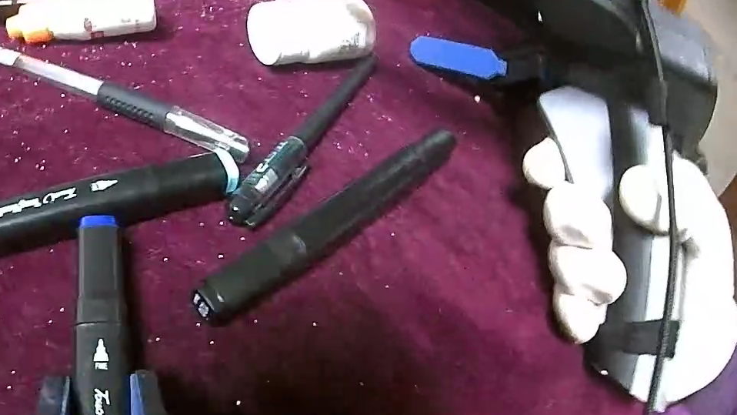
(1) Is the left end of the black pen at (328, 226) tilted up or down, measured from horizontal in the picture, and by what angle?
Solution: 36° down
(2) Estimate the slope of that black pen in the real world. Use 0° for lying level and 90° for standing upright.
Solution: 0°
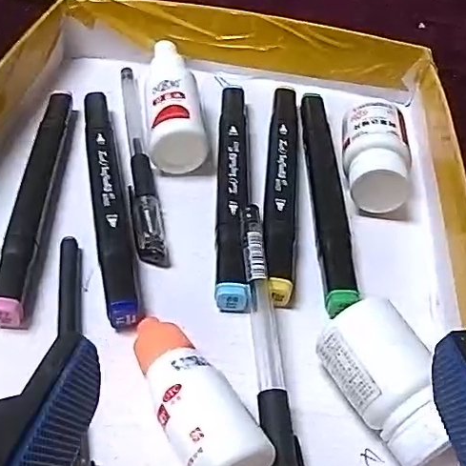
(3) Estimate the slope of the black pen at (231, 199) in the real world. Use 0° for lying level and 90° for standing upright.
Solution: 0°
